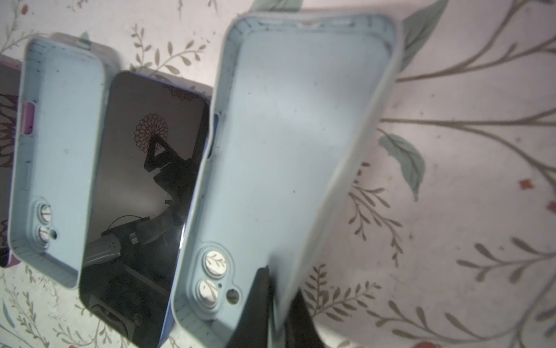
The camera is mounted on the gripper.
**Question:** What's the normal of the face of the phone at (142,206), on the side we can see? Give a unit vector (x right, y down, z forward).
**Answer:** [-0.26, 0.10, -0.96]

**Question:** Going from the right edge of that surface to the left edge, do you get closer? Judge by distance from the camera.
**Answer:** no

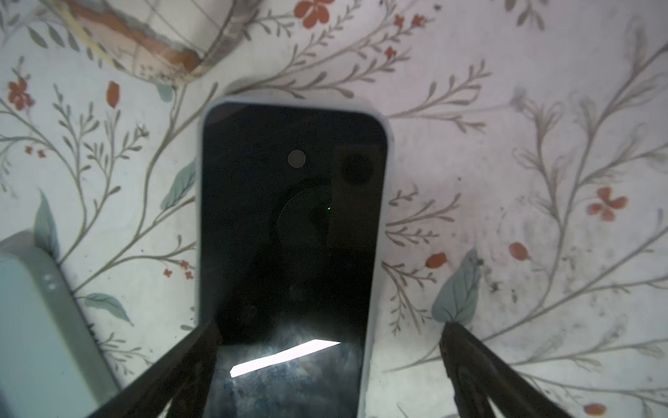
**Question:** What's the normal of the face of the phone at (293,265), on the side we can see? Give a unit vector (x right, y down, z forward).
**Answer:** [-0.05, 0.17, -0.98]

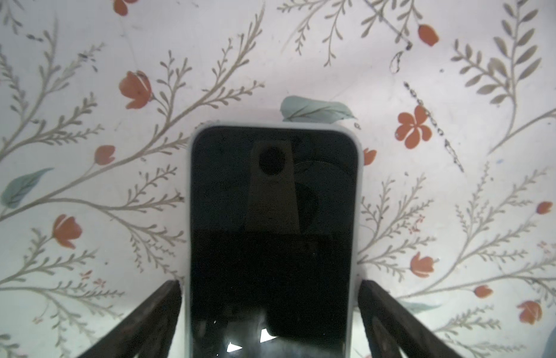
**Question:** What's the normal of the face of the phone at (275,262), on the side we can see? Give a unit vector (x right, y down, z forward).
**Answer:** [0.03, 0.07, -1.00]

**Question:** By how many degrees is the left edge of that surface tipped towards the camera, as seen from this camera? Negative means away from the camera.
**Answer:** 1

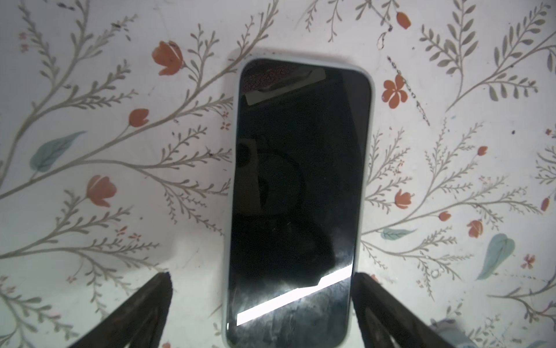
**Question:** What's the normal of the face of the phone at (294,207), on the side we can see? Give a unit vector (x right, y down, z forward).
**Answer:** [0.17, 0.13, -0.98]

